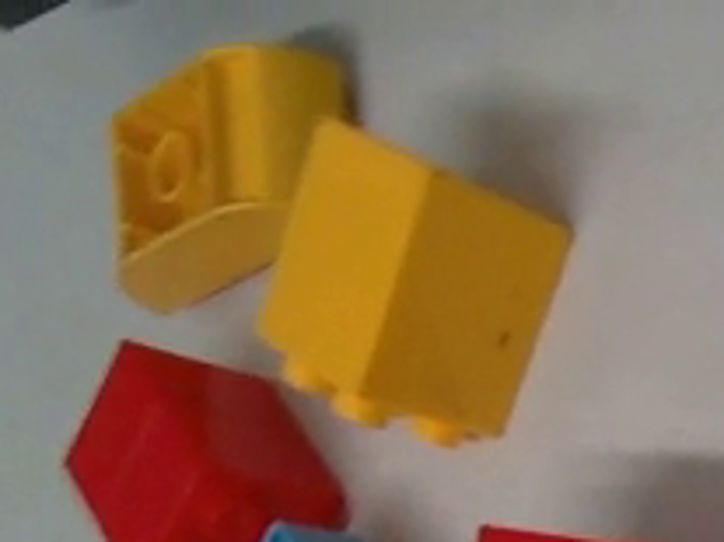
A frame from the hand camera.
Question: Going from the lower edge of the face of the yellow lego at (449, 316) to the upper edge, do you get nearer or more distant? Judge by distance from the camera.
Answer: nearer

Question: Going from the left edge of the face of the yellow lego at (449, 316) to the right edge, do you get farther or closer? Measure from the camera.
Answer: farther

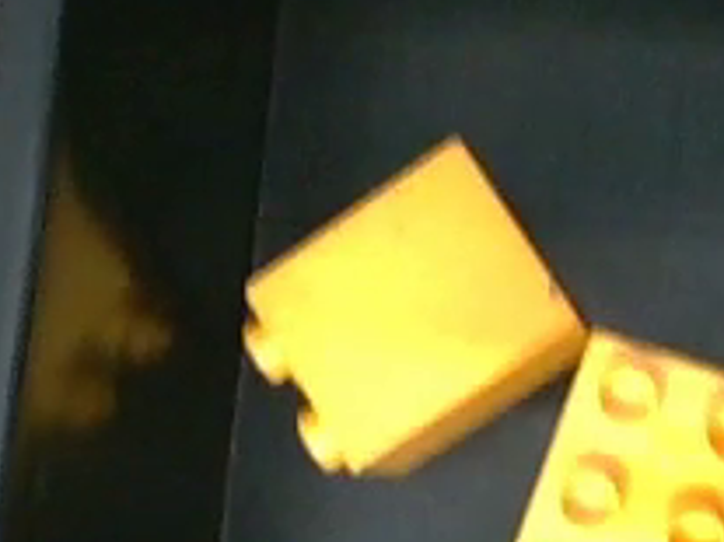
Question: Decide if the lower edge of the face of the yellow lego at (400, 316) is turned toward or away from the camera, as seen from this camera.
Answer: toward the camera

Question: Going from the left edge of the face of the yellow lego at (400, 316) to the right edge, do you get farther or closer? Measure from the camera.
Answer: closer

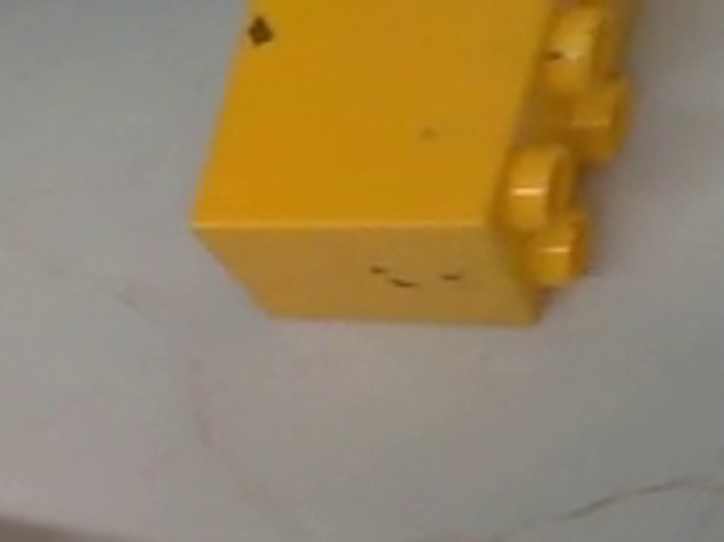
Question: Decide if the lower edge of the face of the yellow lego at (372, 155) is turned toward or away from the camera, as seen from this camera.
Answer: toward the camera

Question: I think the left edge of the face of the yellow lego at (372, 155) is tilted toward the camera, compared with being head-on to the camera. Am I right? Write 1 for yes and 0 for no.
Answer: 0

